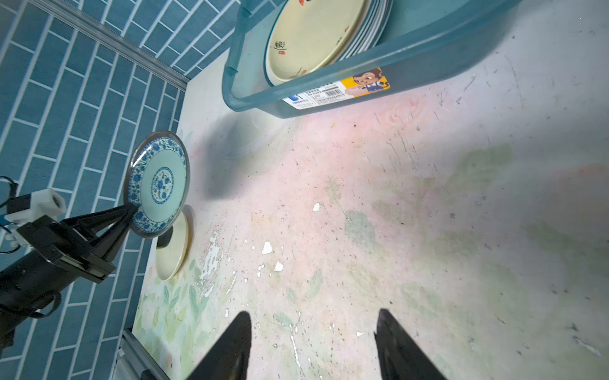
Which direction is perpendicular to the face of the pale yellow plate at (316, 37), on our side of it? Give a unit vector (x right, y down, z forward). x=-0.62, y=-0.31, z=-0.72
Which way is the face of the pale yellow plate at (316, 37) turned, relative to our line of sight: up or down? Up.
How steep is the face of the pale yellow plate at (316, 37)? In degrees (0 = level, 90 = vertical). 4 degrees.
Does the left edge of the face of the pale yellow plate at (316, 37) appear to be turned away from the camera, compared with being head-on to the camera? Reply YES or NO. YES
